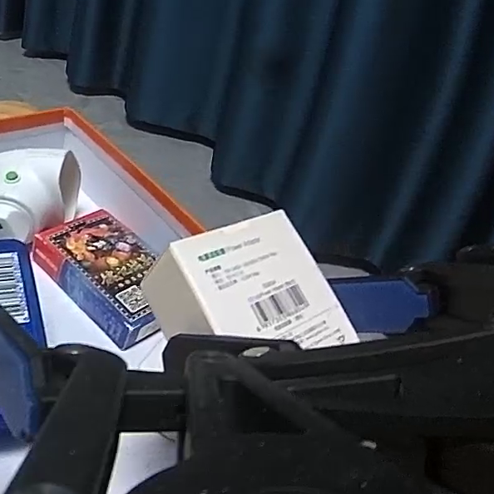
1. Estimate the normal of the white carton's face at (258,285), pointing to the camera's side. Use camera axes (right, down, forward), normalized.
x=0.51, y=-0.54, z=-0.67
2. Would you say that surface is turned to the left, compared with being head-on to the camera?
Nope.
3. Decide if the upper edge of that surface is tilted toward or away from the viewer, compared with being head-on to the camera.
Away.
